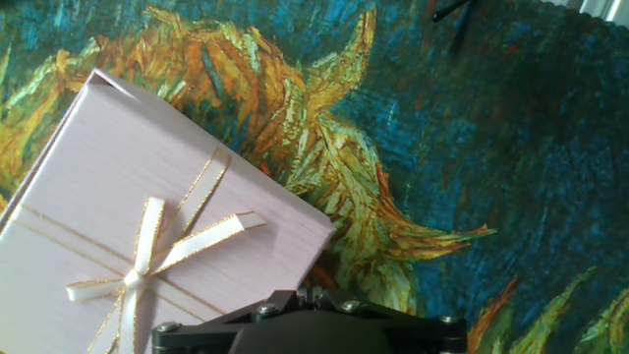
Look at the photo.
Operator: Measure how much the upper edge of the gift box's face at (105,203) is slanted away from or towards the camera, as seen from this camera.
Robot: towards by 11°
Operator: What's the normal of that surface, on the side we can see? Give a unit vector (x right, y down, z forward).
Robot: x=0.05, y=0.13, z=-0.99
